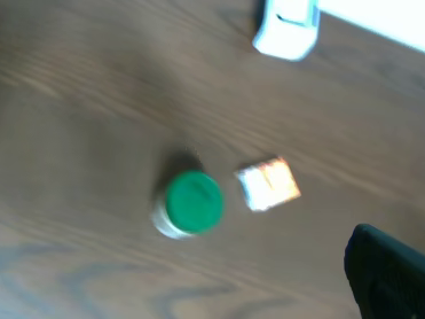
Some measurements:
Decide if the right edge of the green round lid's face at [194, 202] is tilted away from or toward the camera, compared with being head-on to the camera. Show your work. Normal (right, down, forward): (0.35, -0.24, -0.91)
Result: Away.
